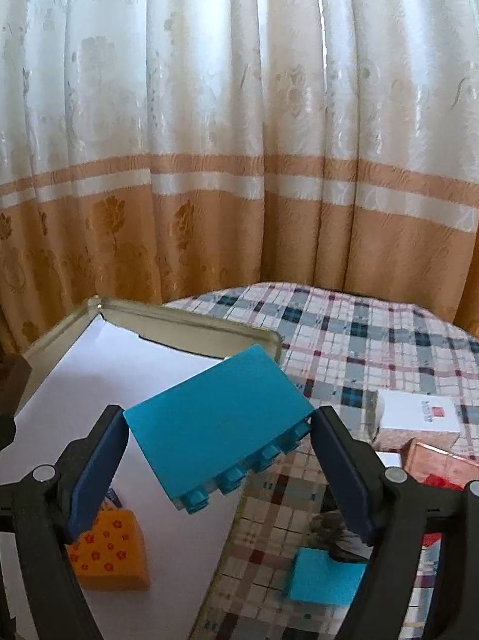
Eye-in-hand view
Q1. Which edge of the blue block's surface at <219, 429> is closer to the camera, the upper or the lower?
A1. the lower edge

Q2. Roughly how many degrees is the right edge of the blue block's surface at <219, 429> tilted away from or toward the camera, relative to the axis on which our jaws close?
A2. 0 deg

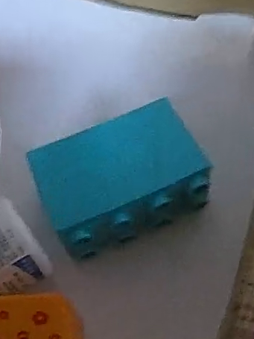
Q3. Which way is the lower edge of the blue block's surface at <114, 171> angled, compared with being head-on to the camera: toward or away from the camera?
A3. toward the camera

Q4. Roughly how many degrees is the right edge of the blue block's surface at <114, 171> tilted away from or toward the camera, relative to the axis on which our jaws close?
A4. 5 deg toward the camera

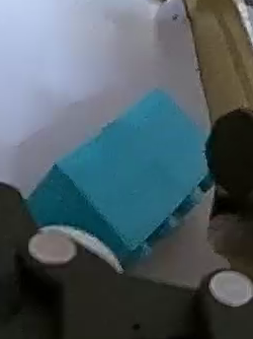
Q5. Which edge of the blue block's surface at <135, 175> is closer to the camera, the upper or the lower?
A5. the lower edge

